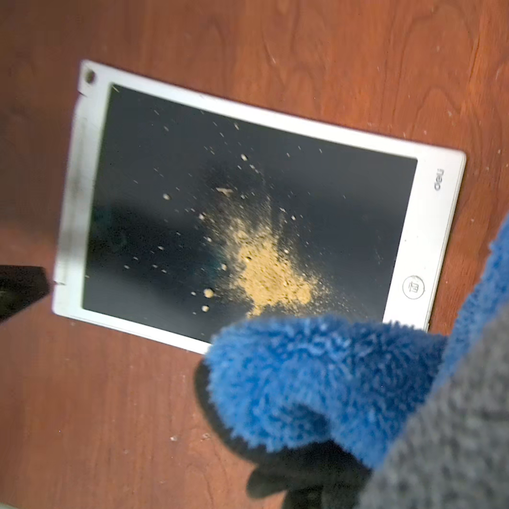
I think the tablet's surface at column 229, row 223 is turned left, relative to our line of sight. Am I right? Yes
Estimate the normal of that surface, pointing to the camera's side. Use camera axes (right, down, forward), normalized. [-0.58, -0.01, -0.81]
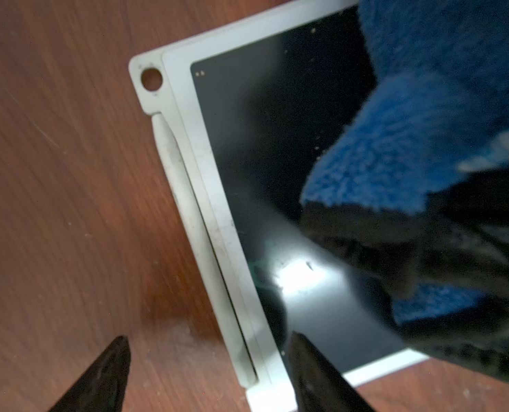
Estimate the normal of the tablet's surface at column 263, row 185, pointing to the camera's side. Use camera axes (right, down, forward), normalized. [0.18, 0.13, -0.98]
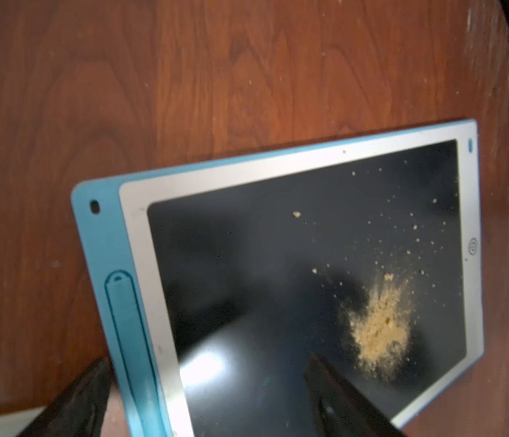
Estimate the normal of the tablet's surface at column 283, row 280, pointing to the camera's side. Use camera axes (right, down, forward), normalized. [0.54, 0.03, -0.84]
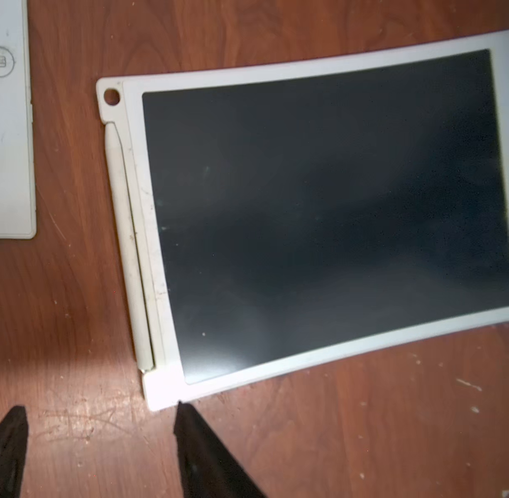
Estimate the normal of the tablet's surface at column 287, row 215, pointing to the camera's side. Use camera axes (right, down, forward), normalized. [0.55, 0.00, -0.84]
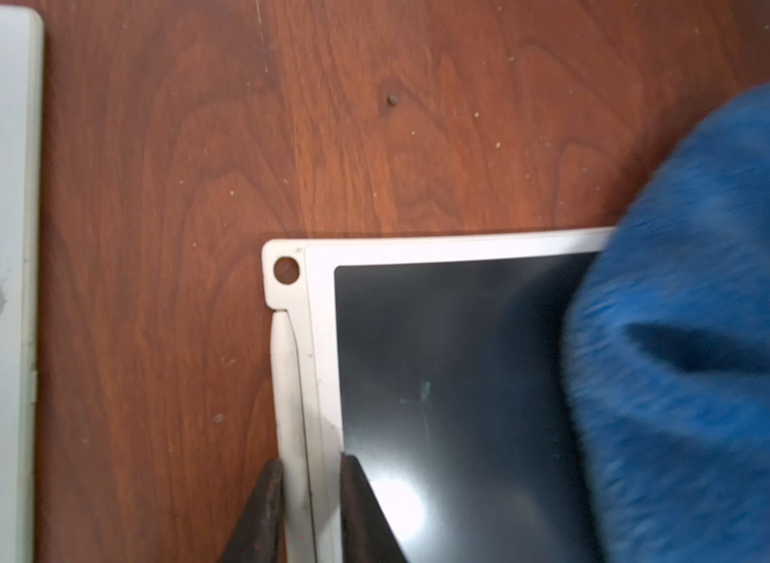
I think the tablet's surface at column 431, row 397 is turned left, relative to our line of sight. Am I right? No
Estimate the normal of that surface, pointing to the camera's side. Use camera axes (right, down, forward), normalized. [0.39, -0.15, -0.91]
